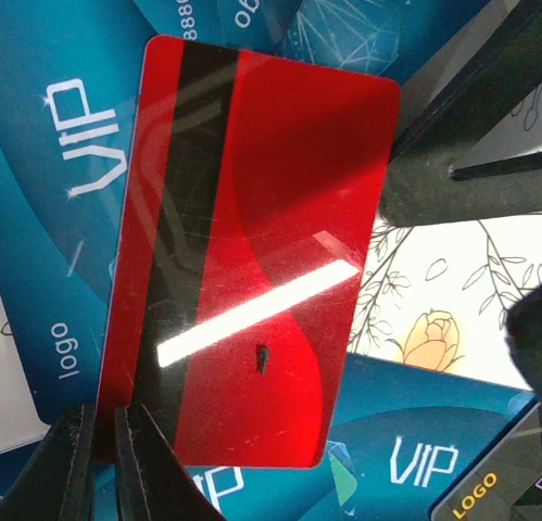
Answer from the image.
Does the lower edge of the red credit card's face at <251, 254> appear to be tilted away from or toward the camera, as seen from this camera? Away.
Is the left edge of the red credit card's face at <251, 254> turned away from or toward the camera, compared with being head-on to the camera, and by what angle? Toward by 27 degrees.
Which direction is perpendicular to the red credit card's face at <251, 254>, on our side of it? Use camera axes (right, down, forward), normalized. [0.49, 0.16, -0.86]
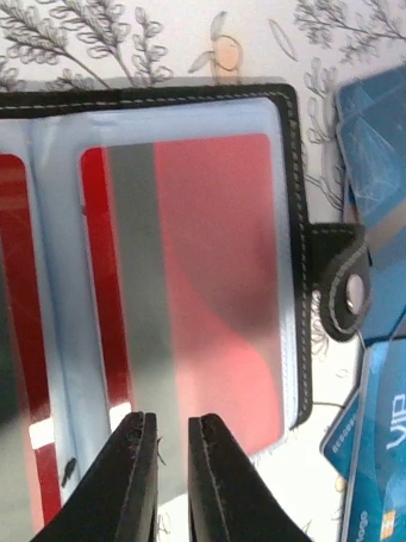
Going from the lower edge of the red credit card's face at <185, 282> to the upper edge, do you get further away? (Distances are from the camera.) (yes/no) No.
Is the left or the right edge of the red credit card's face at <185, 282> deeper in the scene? Right.
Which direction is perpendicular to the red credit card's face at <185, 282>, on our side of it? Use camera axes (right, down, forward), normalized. [0.64, 0.14, -0.75]
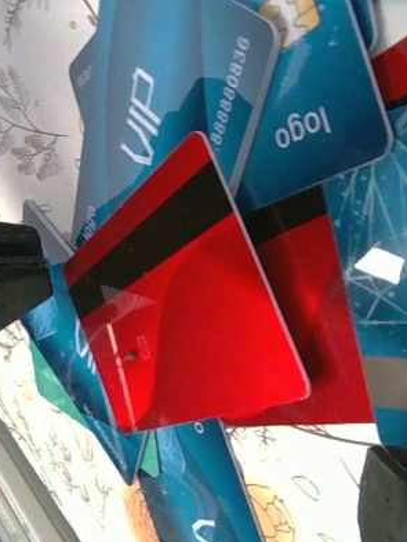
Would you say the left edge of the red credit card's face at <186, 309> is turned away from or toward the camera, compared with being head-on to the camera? Away.
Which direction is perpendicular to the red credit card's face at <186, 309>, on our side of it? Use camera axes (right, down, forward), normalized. [-0.77, 0.24, -0.60]
